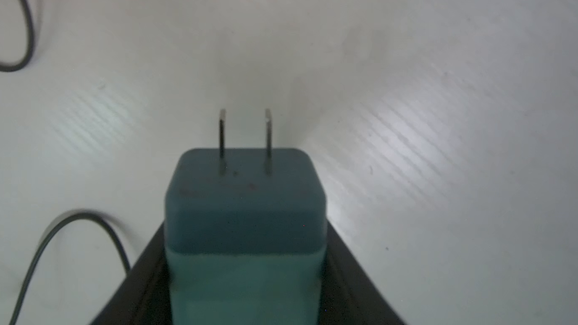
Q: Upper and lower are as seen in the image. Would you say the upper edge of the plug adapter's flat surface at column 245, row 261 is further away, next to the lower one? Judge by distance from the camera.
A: No.
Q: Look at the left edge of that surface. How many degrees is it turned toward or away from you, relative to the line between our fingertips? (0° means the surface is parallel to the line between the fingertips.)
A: 0°.
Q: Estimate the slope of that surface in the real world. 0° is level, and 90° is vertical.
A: 9°.
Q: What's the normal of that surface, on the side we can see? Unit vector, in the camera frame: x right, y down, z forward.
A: (0.14, 0.46, -0.88)
